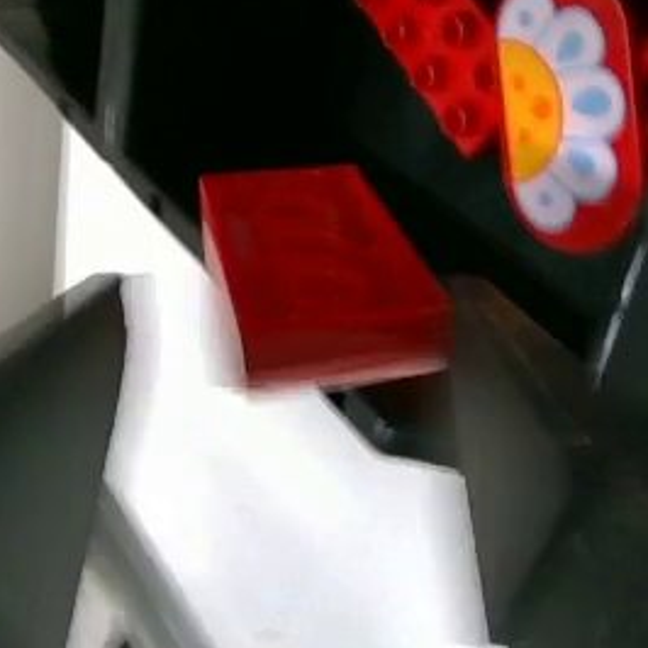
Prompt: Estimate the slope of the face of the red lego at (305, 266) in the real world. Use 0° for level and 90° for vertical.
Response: 82 degrees

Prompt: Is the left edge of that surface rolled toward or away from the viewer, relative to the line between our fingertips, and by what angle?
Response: Away from the viewer by 2 degrees

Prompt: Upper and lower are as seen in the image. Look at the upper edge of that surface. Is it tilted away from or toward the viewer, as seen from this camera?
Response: Away from the viewer

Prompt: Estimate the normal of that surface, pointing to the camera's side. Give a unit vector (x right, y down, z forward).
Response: [-0.03, -0.81, -0.58]

